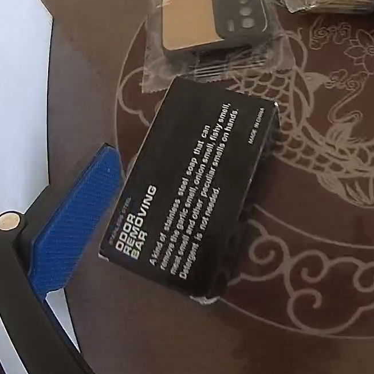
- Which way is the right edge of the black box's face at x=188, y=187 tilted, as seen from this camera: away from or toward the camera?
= Toward the camera
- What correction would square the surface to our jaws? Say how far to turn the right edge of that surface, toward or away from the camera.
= Turn it 6 degrees away from the camera
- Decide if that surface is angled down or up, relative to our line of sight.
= Up
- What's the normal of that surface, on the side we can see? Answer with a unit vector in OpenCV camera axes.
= [-0.29, -0.20, -0.94]
